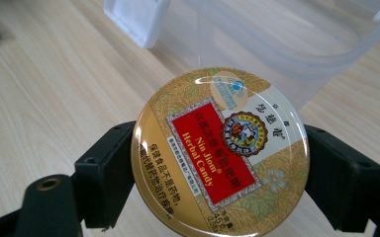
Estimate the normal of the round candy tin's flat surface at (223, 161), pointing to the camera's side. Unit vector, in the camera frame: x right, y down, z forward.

[-0.04, -0.28, -0.96]

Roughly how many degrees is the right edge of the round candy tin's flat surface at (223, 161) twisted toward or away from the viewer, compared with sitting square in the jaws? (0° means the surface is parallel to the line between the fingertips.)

2 deg toward

